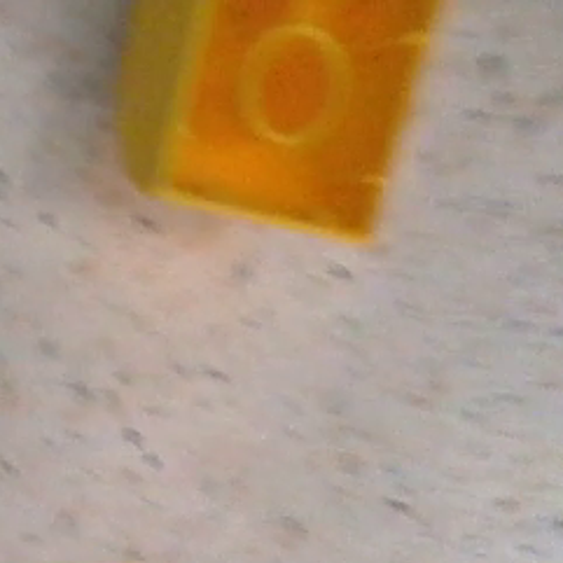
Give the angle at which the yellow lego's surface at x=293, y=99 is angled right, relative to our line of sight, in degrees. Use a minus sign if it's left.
34
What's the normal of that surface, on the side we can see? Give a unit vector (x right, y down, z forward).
[0.55, 0.14, -0.82]
